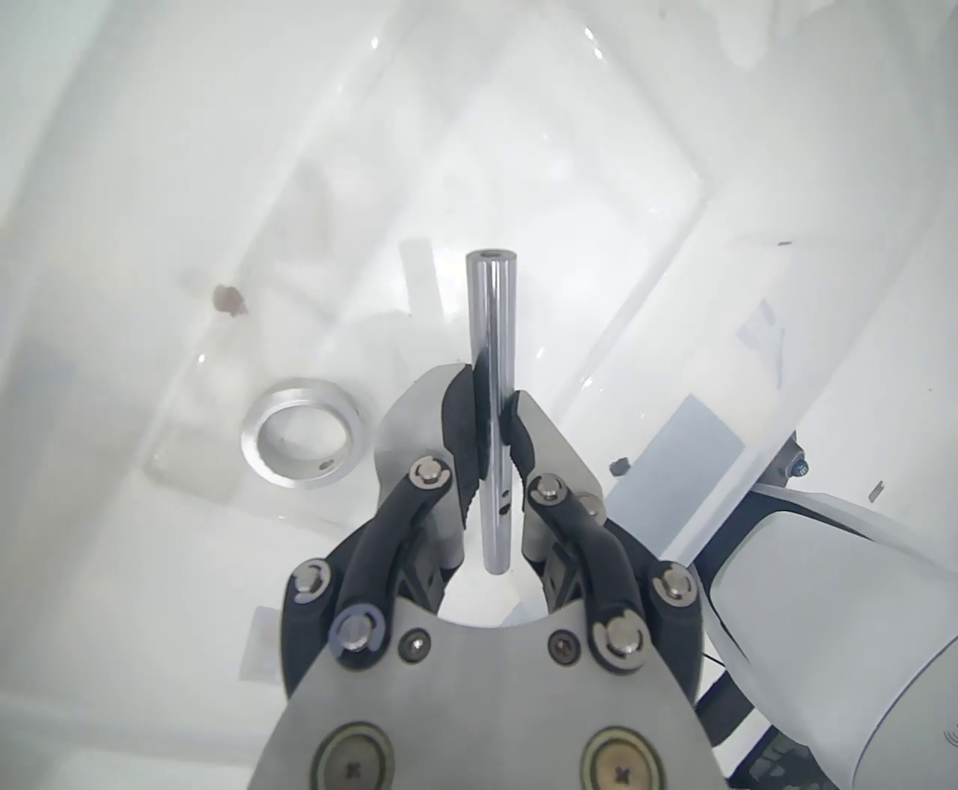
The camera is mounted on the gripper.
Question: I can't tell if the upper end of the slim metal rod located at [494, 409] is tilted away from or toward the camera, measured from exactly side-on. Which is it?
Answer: Toward the camera.

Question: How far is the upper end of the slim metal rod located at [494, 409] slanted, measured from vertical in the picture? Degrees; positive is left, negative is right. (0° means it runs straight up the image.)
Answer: 1

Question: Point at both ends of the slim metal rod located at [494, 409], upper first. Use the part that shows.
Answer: [491, 249] and [496, 574]

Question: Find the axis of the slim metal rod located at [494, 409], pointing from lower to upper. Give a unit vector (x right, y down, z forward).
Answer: x=-0.03, y=-0.92, z=-0.40

